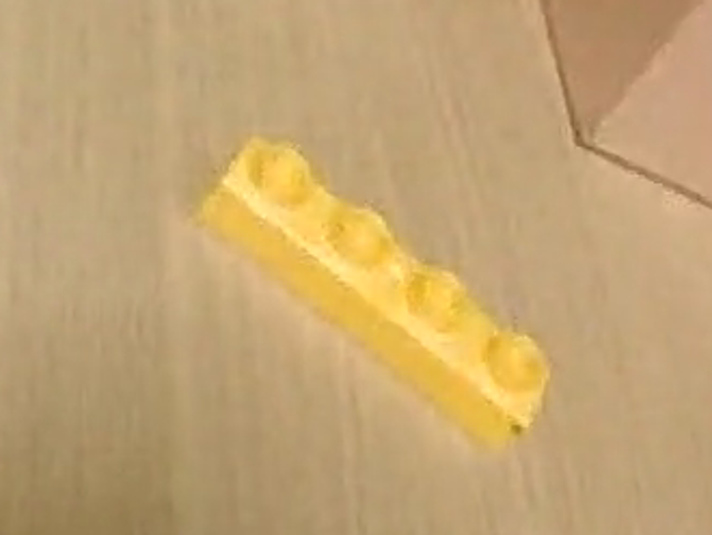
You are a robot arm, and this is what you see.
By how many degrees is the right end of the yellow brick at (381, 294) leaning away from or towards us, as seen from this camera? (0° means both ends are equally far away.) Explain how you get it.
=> Ends: right (535, 418); left (224, 174)
Axis, left to right (right, down, forward): [0.80, 0.60, 0.08]
Result: away by 6°
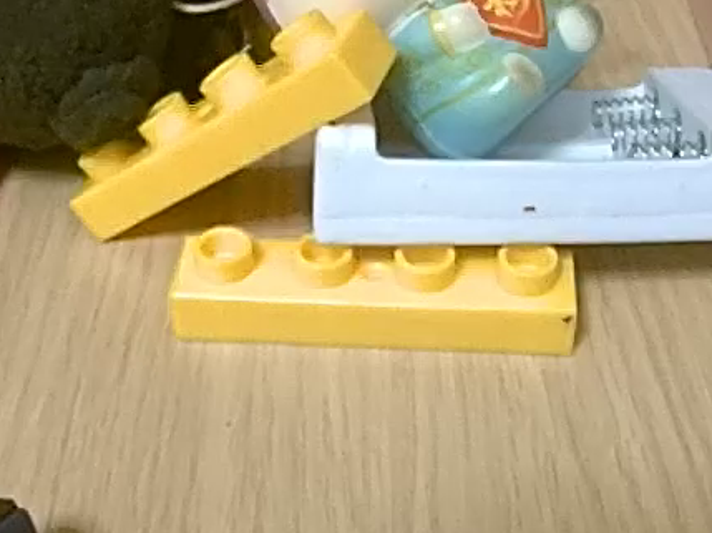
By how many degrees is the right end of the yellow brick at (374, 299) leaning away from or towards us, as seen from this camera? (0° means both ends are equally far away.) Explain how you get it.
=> Ends: right (576, 310); left (171, 287)
Axis, left to right (right, down, forward): [0.99, 0.06, -0.09]
Result: towards by 5°
